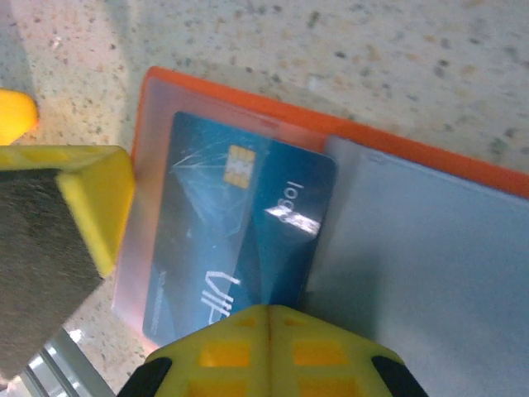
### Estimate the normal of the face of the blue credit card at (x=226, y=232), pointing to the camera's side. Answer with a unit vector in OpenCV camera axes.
(-0.52, 0.12, -0.85)

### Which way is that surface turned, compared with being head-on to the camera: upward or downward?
Down

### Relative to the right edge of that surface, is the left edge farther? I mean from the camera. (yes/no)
Yes

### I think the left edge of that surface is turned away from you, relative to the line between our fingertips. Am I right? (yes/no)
Yes

